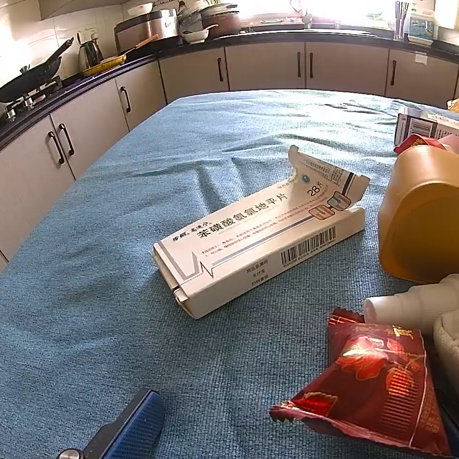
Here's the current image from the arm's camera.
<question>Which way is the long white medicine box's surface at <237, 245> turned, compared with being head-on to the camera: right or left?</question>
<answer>Left.</answer>
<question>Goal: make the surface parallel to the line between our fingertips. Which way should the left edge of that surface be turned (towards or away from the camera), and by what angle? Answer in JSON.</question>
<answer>{"turn": "towards", "degrees": 1}</answer>
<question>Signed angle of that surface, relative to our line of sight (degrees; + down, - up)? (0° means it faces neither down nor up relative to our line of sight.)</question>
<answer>-50</answer>
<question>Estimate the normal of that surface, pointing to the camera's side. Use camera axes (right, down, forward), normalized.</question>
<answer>[-0.15, -0.79, -0.59]</answer>
